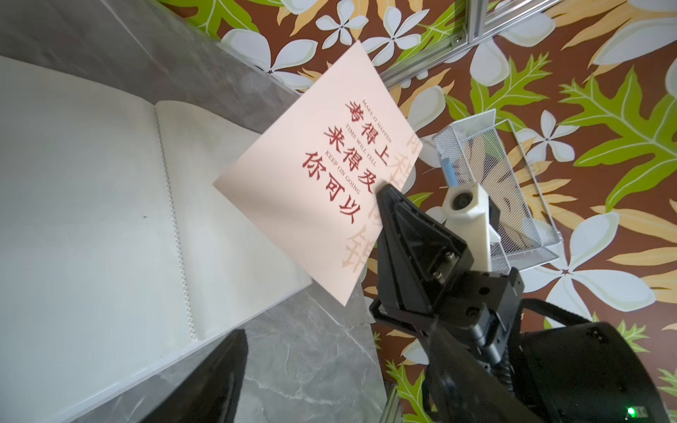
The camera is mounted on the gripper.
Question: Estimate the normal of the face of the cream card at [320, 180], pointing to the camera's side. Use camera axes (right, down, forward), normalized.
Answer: x=0.58, y=-0.08, z=-0.81

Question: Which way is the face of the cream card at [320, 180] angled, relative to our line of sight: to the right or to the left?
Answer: to the right

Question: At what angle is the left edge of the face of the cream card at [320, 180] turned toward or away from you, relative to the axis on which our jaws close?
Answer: 35° toward me

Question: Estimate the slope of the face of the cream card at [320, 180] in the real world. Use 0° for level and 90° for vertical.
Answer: 29°

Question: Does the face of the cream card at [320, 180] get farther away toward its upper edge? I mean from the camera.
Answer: yes

